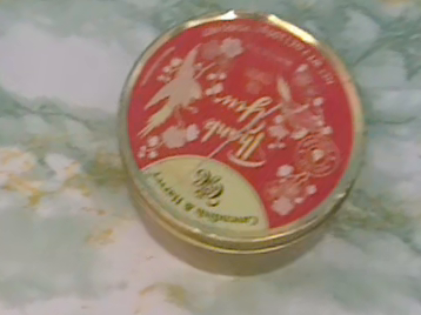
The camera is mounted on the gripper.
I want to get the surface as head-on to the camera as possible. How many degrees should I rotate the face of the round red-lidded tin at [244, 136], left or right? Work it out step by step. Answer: Normal (right, down, forward): (0.05, -0.44, -0.90)
Result: Turn it left by 6°.
